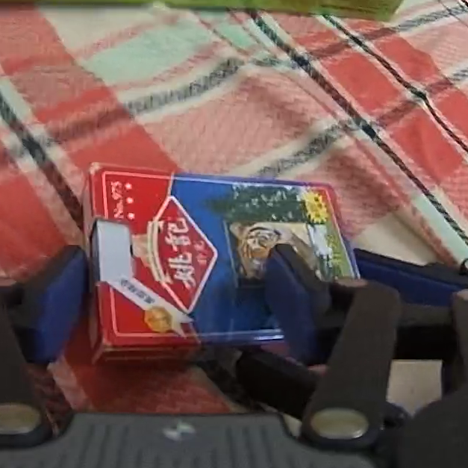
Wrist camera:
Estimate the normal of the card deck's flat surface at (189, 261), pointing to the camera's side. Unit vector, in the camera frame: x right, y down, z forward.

(0.37, -0.49, -0.79)

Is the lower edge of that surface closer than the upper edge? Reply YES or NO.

YES

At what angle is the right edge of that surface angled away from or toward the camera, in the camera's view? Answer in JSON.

{"direction": "away", "degrees": 20}

